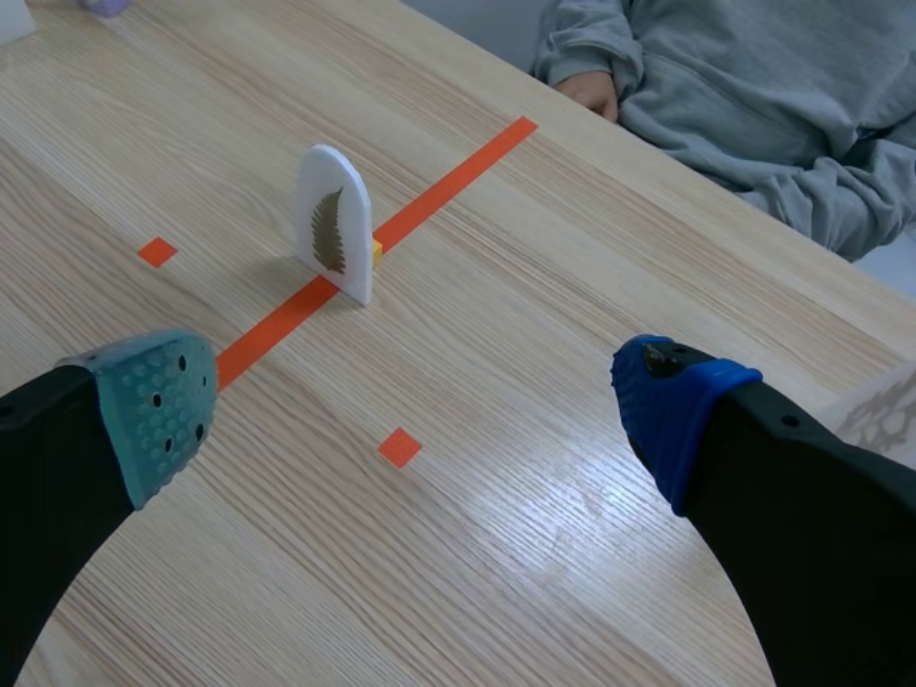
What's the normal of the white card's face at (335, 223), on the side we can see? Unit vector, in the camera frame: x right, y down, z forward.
[-0.56, 0.62, -0.55]
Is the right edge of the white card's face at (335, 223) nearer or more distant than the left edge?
Nearer.
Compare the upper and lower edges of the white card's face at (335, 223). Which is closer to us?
Upper.
